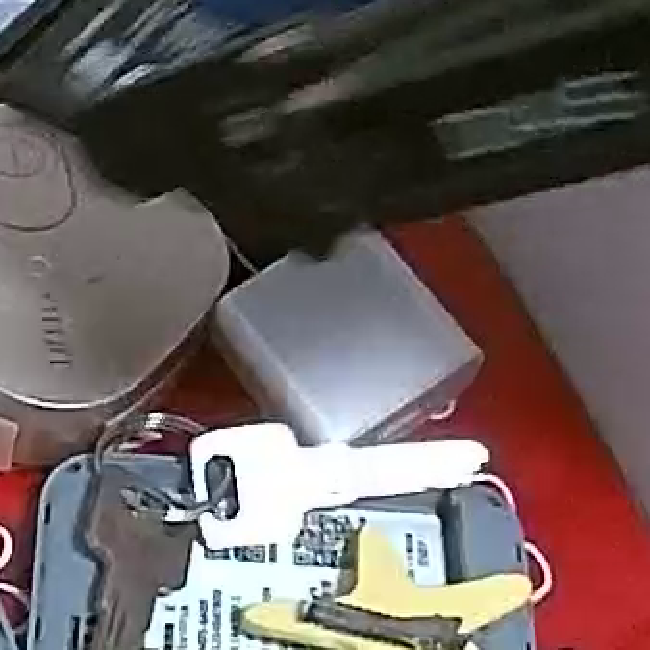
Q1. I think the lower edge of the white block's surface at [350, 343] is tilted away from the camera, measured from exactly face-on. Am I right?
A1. no

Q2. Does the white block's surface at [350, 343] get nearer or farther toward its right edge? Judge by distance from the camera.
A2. farther

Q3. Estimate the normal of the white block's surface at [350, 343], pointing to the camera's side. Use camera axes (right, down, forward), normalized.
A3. x=0.12, y=-0.48, z=-0.87

